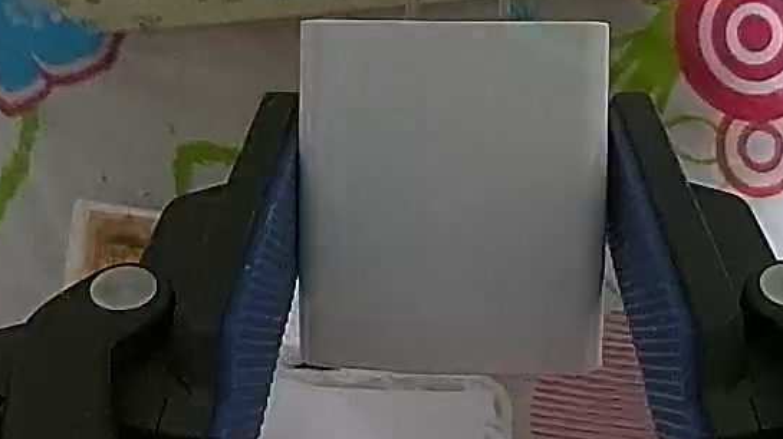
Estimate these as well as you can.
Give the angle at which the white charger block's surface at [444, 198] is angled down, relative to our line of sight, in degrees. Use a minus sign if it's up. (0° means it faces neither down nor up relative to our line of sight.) 5
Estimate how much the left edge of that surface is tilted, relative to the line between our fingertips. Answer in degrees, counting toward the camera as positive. -5
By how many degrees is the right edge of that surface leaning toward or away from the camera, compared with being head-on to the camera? 5° toward
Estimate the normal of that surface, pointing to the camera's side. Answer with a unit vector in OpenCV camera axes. [-0.15, 0.11, -0.98]
